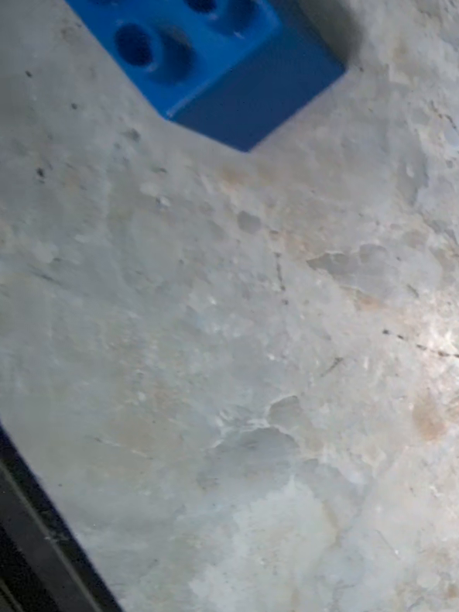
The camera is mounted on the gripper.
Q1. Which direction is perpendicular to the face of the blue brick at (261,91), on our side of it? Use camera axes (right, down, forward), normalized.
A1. (0.50, 0.77, -0.40)

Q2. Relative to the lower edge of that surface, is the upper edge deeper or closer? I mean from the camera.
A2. Closer.

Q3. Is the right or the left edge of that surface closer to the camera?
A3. Left.

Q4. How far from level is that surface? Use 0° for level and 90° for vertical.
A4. 90 degrees.

